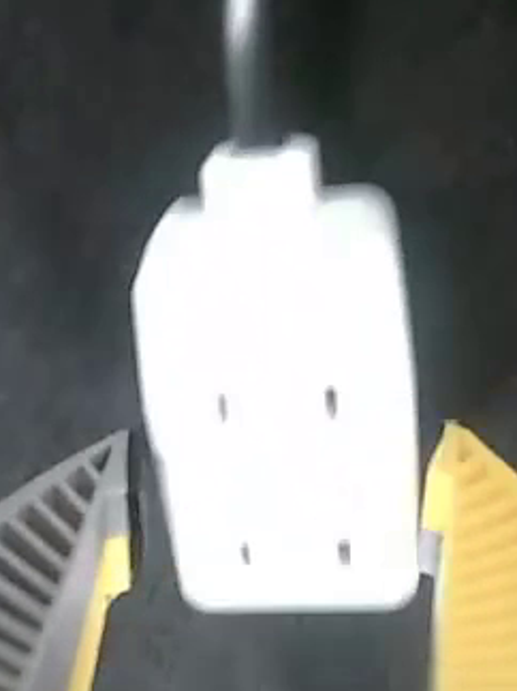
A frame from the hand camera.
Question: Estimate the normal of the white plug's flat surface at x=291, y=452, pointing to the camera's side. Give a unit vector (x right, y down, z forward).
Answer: (0.01, 0.43, -0.90)

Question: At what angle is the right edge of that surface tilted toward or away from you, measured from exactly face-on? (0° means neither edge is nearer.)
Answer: 2 degrees away from me

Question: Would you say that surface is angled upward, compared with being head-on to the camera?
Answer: No

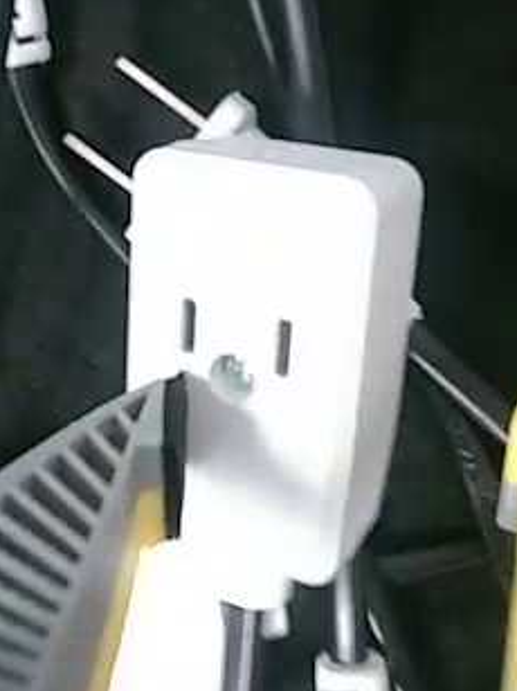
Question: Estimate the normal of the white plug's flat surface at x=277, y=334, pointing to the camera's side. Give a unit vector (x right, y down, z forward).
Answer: (-0.45, 0.25, -0.86)

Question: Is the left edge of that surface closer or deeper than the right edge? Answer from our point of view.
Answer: Deeper

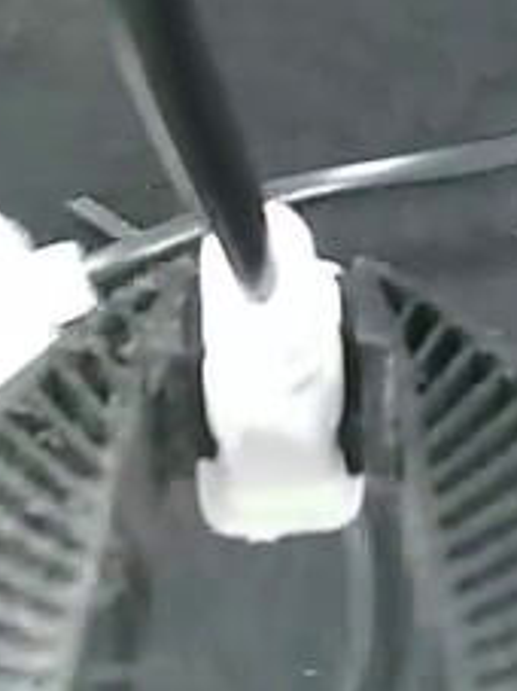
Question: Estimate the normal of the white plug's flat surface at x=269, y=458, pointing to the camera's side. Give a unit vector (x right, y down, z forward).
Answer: (0.02, 0.67, -0.74)

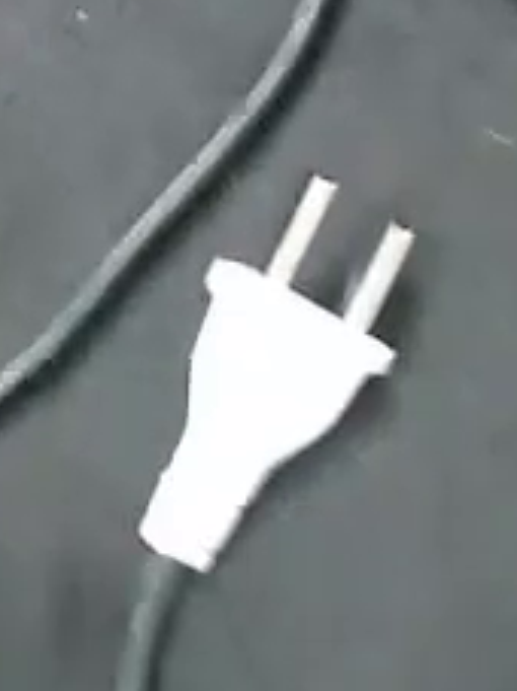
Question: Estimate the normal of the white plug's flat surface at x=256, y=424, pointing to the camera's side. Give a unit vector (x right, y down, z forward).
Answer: (-0.03, -0.22, -0.98)

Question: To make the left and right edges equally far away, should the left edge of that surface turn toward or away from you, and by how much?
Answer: Turn it 2 degrees toward me

